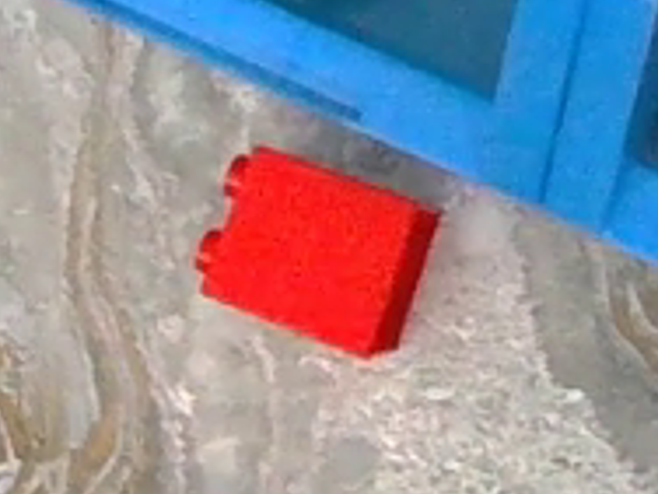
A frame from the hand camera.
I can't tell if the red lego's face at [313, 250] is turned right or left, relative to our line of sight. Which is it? left
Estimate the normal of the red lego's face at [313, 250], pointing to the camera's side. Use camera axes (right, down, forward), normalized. x=-0.23, y=-0.02, z=-0.97
